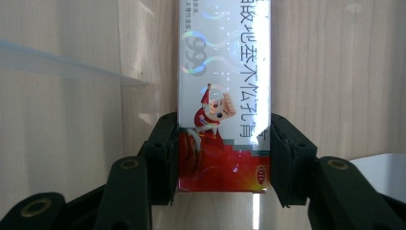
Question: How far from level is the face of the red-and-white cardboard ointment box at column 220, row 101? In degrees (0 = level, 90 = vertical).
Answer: 5°.

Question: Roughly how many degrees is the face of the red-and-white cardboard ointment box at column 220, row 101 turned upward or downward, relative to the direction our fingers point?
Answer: 17° up.

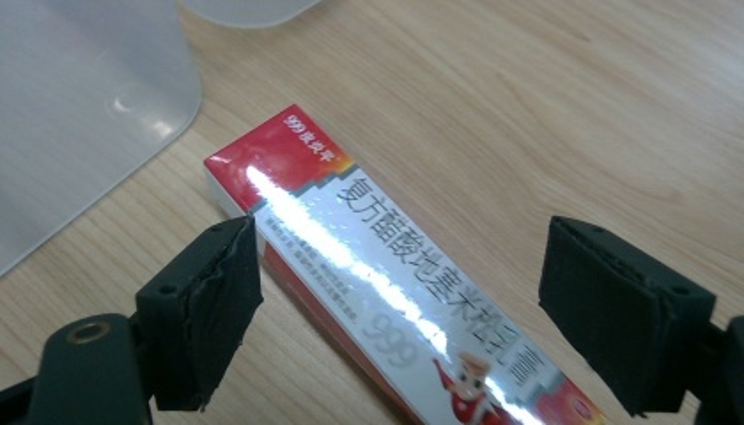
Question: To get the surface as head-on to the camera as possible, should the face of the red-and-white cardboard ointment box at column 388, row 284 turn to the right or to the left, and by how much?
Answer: Turn it 8° left.

